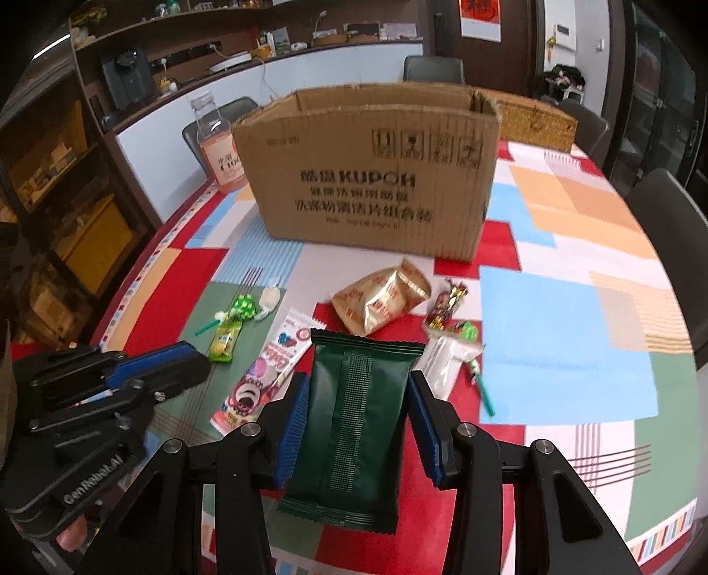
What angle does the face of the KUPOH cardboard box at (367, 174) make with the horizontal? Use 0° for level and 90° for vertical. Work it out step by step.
Normal (right, down, forward): x=-0.29, y=0.78, z=-0.56
Up: x=-0.13, y=-0.62, z=-0.77
Result: 89°

